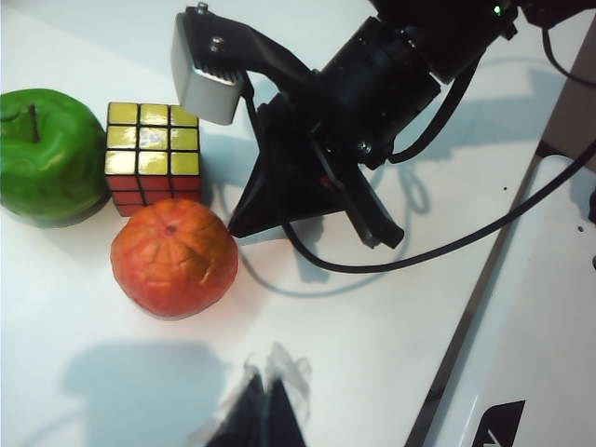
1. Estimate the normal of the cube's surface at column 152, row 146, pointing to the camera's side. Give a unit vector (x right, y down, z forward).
(0.19, -0.41, -0.89)
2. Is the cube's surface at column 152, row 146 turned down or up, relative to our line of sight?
up
